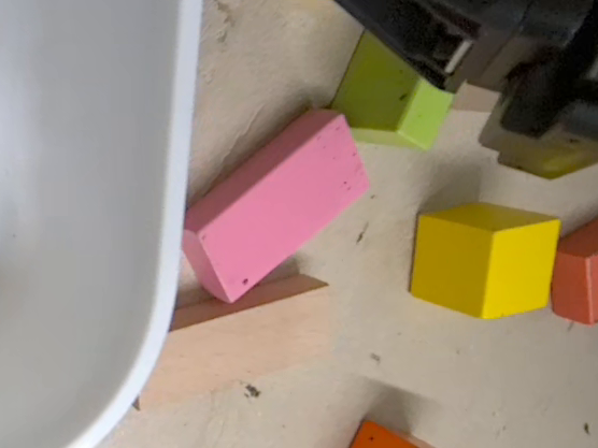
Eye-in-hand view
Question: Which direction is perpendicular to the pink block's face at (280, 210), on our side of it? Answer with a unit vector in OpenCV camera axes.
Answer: x=0.62, y=0.20, z=-0.76

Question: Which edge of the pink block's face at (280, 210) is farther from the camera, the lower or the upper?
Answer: Lower.

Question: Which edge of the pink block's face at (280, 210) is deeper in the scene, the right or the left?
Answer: Right.

